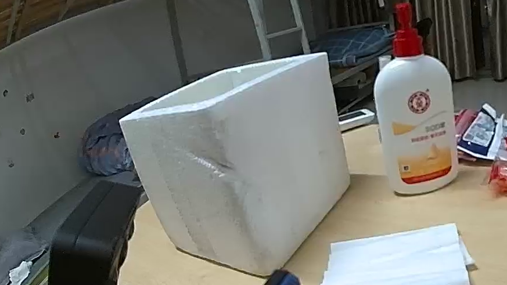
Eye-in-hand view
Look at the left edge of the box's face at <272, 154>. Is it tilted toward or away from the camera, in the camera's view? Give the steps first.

Normal (right, down, forward): (0.69, 0.01, -0.72)
Result: Toward.

